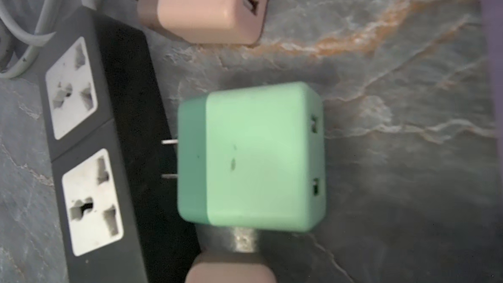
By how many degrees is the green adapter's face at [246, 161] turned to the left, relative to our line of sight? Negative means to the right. 24
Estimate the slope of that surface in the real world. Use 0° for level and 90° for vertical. 4°
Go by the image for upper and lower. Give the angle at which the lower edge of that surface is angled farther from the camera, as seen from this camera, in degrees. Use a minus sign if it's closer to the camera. 0
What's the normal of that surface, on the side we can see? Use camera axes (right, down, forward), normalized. [-0.38, -0.06, -0.92]
